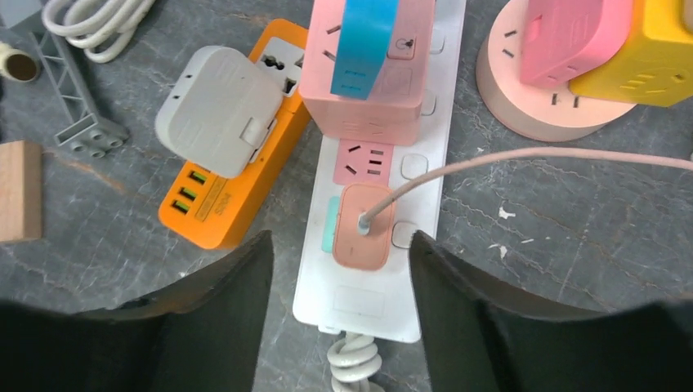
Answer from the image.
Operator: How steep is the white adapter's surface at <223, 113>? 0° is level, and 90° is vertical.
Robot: 60°
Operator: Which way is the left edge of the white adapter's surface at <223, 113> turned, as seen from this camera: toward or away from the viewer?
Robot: toward
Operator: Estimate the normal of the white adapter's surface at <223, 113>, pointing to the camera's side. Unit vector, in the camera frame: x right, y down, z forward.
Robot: (0.71, 0.34, -0.62)
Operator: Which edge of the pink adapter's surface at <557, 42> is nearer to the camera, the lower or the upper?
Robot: lower
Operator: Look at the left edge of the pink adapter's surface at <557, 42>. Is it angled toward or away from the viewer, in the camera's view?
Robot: away
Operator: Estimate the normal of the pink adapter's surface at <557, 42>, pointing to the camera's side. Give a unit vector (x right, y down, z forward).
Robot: (-0.97, -0.17, -0.19)
